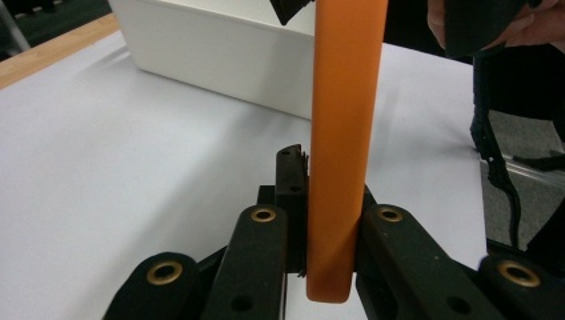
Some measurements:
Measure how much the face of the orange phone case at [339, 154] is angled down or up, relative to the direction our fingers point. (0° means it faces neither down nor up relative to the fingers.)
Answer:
Down by 4 degrees.
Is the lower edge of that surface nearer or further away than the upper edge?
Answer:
Further away.
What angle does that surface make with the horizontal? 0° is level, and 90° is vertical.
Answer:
64 degrees.
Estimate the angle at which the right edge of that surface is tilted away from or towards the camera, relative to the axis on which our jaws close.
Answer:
Towards the camera by 4 degrees.
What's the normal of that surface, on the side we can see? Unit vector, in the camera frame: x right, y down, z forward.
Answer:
x=-0.07, y=0.36, z=-0.93
